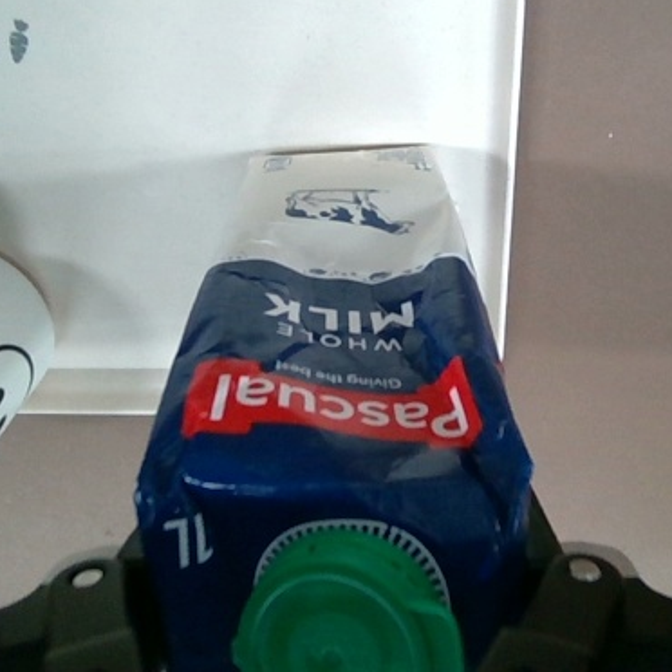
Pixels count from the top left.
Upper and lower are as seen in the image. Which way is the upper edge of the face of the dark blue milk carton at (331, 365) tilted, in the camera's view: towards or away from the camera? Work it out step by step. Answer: Normal (right, down, forward): (0.01, -0.86, -0.52)
Result: Away
